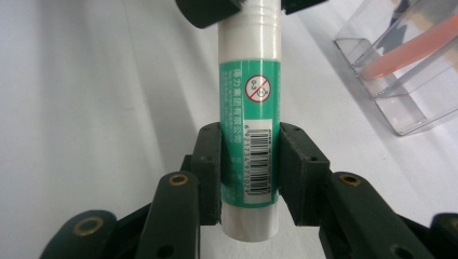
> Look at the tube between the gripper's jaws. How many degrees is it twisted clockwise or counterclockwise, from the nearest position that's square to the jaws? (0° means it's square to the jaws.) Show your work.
Ends: upper <249, 0>; lower <249, 241>
Axis, lower to upper (right, down, forward): (-0.01, -0.99, -0.10)
Fingers: (-0.01, -0.31, 0.95)
Result: 1 deg CCW.
